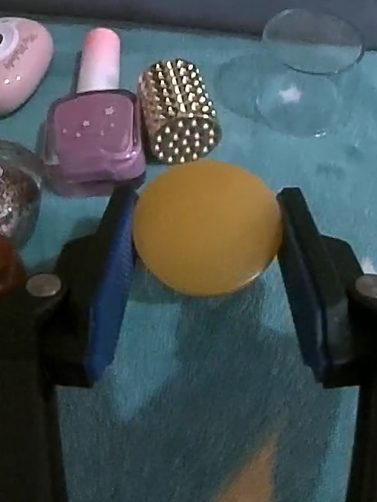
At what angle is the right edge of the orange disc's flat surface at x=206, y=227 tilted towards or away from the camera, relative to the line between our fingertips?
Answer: 4° away from the camera
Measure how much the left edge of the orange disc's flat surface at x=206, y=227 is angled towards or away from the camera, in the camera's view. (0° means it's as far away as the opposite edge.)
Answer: 5° towards the camera
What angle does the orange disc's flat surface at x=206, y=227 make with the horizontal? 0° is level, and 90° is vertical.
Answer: 12°
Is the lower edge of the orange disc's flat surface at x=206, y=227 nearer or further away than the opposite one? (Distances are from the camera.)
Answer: Nearer
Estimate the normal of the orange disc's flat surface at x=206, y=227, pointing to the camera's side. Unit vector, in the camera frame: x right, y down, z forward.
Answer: (0.05, -0.25, -0.97)
